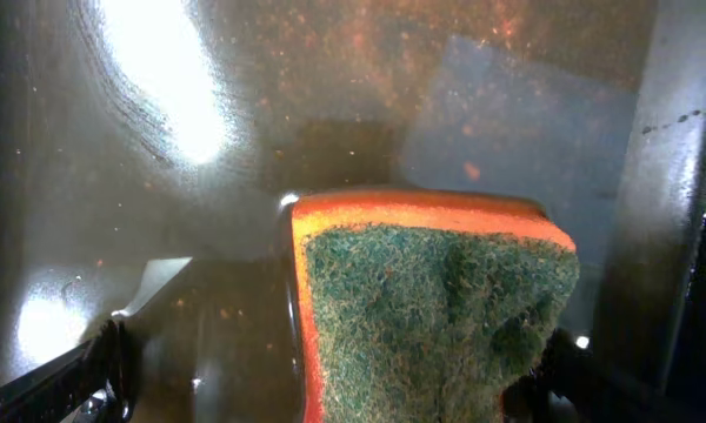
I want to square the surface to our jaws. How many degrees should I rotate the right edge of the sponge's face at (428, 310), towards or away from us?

Turn it 2 degrees away from us

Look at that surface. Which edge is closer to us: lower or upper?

Upper

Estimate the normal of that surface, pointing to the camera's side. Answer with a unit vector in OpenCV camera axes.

(0.03, 0.15, -0.99)

